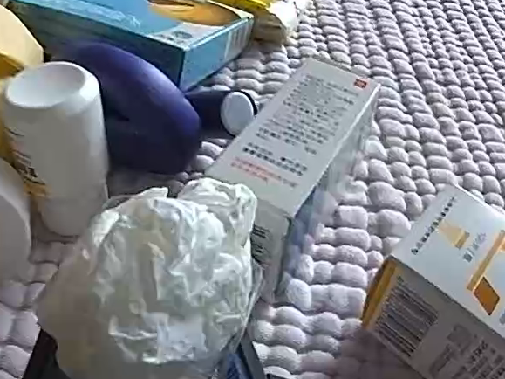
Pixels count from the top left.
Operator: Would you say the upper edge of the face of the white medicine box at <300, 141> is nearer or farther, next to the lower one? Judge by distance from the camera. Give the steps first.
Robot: Normal (right, down, forward): x=0.06, y=-0.68, z=-0.73
Result: Farther.
